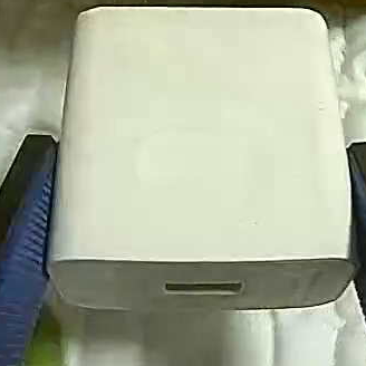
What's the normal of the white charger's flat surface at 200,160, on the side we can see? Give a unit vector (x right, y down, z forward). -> [-0.05, -0.37, -0.93]
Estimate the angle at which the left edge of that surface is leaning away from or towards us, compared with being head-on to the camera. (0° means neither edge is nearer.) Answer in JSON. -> {"direction": "away", "degrees": 1}
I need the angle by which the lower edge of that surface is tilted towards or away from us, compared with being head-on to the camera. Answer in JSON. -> {"direction": "towards", "degrees": 24}
